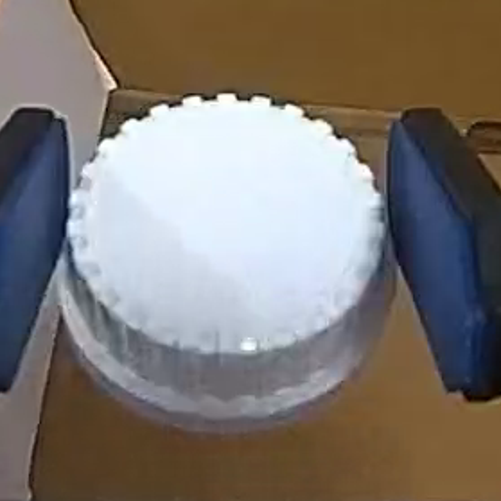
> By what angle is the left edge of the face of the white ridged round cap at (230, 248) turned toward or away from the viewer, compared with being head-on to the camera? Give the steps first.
Normal (right, down, forward): x=-0.01, y=-0.40, z=-0.92
Result: 1° away from the viewer
